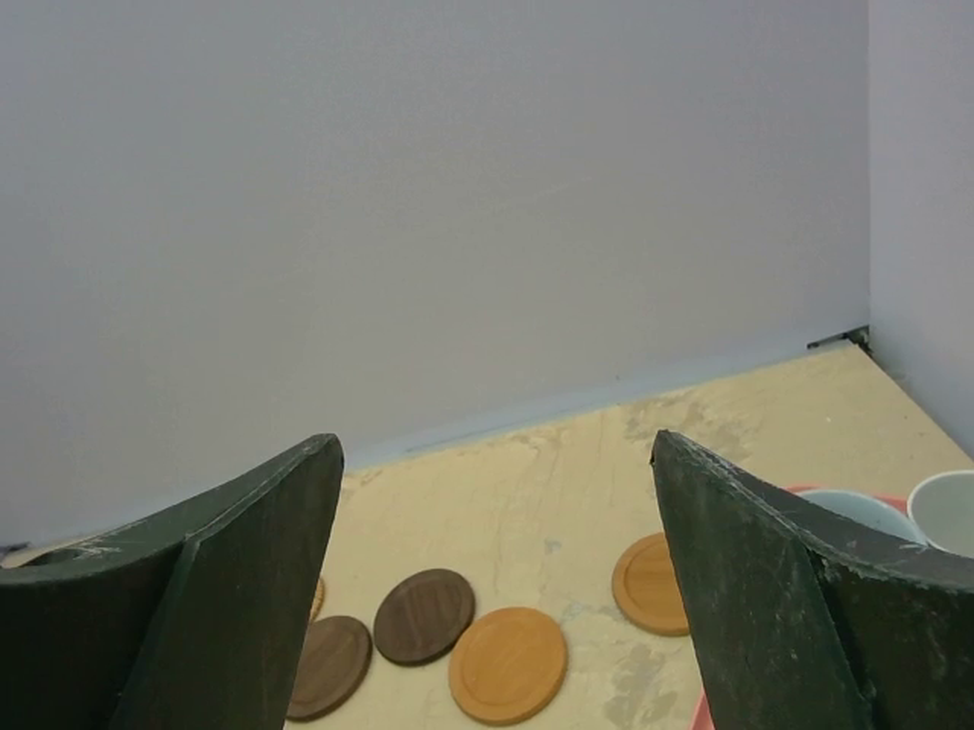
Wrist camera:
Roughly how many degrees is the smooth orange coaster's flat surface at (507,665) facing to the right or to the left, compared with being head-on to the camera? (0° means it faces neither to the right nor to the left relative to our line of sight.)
left by 21 degrees
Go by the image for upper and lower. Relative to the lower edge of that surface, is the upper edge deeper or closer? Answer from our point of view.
deeper
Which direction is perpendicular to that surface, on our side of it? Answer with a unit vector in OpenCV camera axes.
(-0.33, -0.81, -0.48)
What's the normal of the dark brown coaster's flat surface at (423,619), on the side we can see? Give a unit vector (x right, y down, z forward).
(-0.34, -0.81, -0.47)
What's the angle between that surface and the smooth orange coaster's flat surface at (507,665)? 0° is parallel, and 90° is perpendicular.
0 degrees
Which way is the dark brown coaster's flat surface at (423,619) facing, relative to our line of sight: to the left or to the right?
left
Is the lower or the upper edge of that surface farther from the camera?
upper
